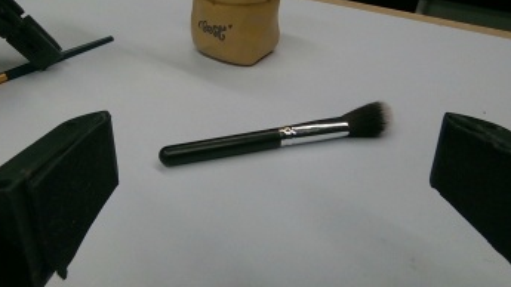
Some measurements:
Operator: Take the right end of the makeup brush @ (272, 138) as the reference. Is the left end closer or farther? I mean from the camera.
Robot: Closer.
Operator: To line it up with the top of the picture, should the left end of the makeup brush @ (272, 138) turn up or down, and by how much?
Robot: Turn it up by 10 degrees.
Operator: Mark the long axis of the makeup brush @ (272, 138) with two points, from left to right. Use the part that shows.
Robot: (159, 157) and (391, 118)
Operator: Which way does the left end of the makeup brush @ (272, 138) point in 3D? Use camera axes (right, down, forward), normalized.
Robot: [-0.97, 0.17, -0.18]
